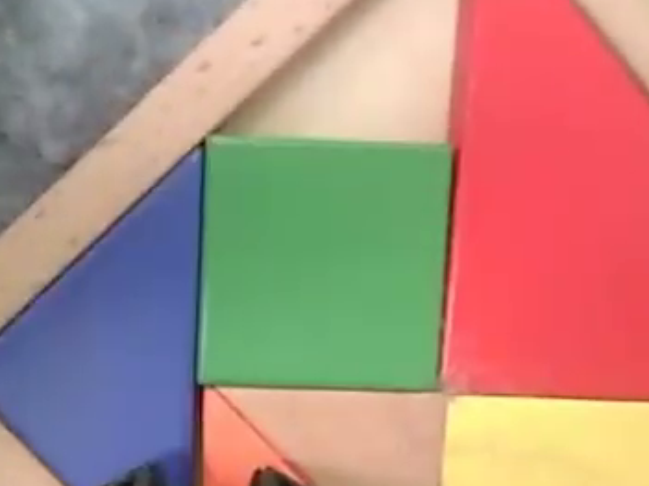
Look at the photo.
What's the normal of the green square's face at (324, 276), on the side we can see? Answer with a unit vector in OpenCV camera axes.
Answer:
x=0.14, y=-0.04, z=-0.99
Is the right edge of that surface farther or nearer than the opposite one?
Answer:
farther
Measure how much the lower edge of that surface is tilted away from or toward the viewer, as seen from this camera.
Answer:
0°
